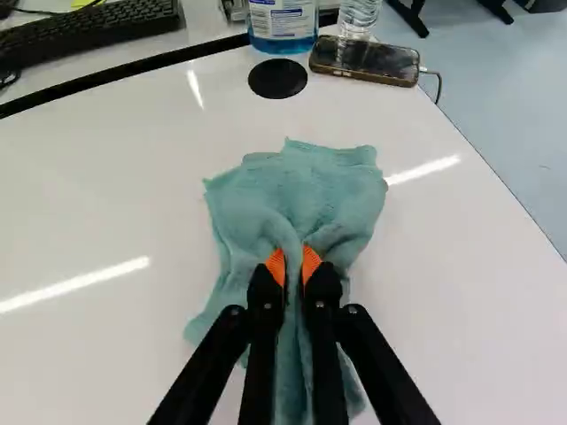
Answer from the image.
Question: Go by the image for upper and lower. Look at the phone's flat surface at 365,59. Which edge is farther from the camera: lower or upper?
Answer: Upper

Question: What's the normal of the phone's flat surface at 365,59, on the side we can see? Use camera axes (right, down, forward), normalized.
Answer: [-0.05, -0.38, -0.92]

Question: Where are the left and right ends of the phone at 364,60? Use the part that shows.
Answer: 310,50 and 421,72

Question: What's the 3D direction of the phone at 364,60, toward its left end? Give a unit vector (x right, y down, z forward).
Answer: [-0.95, -0.27, 0.15]

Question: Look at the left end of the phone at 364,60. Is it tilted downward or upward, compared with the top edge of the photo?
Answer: Up

